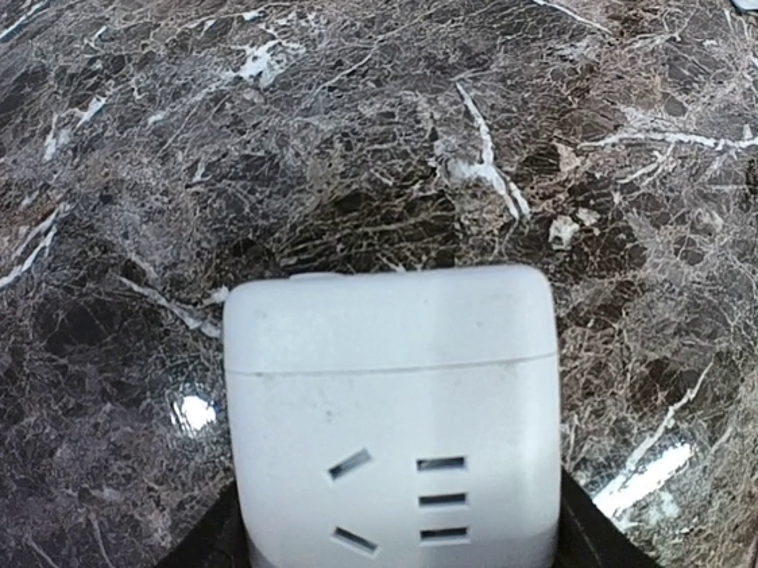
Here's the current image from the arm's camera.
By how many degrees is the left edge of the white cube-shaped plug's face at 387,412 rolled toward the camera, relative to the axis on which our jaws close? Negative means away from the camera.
0

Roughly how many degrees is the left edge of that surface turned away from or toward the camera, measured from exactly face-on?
2 degrees away

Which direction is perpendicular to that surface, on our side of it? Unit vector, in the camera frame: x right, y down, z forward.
(-0.06, -0.04, -1.00)

